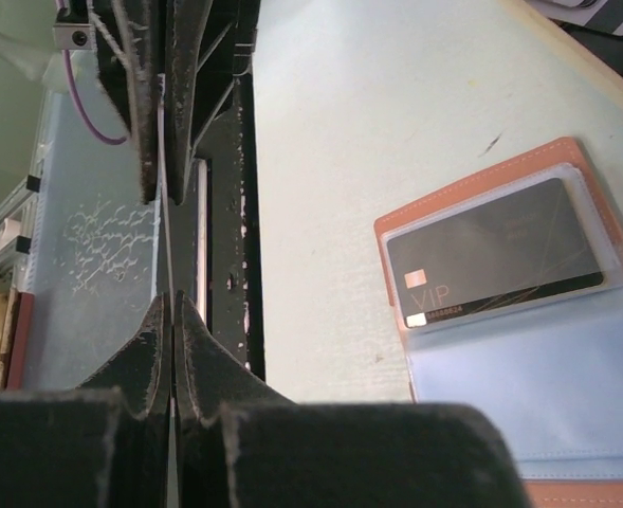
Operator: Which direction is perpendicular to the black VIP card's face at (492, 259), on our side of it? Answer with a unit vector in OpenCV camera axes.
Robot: x=-0.60, y=-0.29, z=-0.74
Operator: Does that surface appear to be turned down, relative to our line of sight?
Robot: No
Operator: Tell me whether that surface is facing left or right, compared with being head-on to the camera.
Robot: Left
